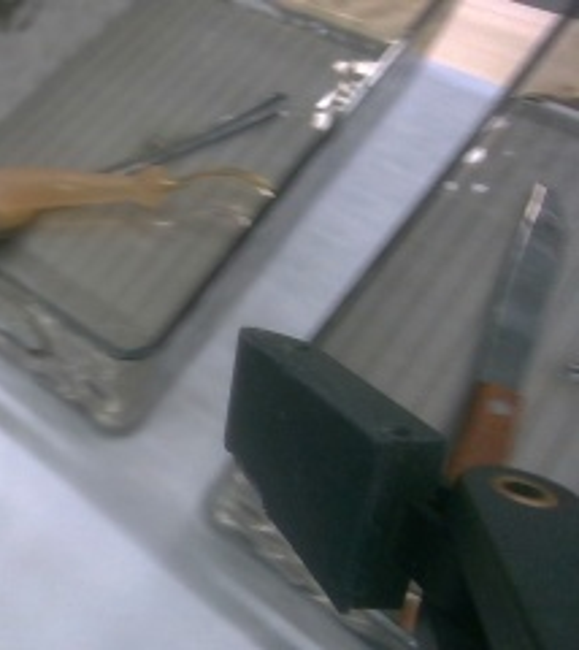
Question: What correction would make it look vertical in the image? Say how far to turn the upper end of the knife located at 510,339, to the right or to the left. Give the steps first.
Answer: Ends: upper 551,185; lower 472,484
Result: turn it 15 degrees to the left

